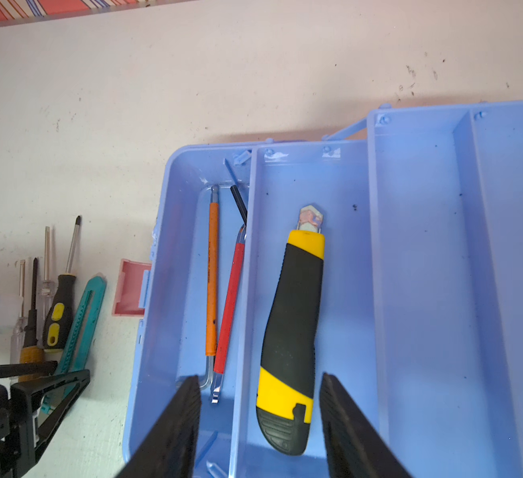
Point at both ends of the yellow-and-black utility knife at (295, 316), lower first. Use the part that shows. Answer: (274, 450) and (313, 205)
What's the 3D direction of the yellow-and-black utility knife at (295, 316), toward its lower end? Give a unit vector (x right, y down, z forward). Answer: (-0.21, 0.94, -0.28)
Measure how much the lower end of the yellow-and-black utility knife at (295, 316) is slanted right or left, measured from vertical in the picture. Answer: 9° left.
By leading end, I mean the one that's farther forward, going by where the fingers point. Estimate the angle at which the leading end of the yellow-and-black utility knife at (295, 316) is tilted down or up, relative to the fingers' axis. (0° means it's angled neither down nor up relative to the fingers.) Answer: 47° up.
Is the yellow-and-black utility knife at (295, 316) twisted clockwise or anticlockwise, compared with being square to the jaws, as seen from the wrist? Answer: Clockwise.
